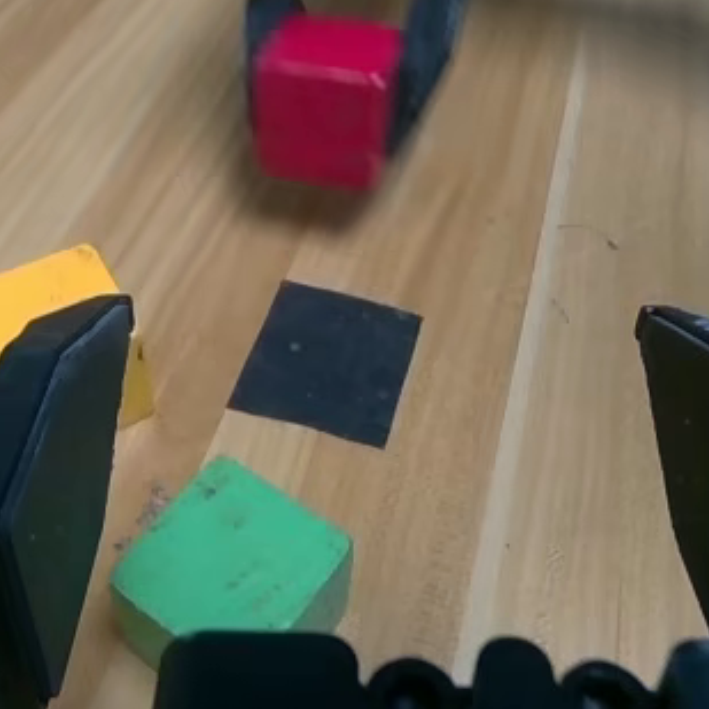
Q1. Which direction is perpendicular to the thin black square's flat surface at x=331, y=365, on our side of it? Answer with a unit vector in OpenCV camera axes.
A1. x=0.05, y=-0.62, z=-0.78

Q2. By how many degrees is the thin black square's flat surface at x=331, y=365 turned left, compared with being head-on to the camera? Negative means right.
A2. -2

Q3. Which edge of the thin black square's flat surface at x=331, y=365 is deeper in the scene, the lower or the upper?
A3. The upper edge.

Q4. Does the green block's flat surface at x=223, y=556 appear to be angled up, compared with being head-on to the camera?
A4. Yes.

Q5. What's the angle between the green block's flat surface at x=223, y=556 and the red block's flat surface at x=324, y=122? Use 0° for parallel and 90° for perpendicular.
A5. 83 degrees.

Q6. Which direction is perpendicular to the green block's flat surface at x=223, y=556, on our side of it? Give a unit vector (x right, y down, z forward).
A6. x=0.03, y=-0.62, z=-0.79

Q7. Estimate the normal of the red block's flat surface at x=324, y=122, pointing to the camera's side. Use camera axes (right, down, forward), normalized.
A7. x=-0.29, y=0.66, z=-0.69

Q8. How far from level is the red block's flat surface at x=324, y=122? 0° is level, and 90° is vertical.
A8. 84 degrees.

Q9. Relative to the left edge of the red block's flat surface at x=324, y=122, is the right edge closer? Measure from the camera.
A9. Yes.

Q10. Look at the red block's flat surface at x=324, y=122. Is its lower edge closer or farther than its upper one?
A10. Farther.

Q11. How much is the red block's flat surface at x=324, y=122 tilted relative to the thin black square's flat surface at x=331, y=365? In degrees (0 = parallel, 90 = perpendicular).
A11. 83 degrees.

